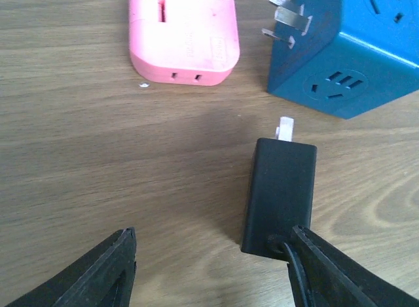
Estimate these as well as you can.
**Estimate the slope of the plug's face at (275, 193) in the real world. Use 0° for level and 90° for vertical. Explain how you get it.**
Normal (right, down, forward): (-0.02, -0.28, -0.96)
Up: (0.30, -0.20, -0.93)
Result: 19 degrees

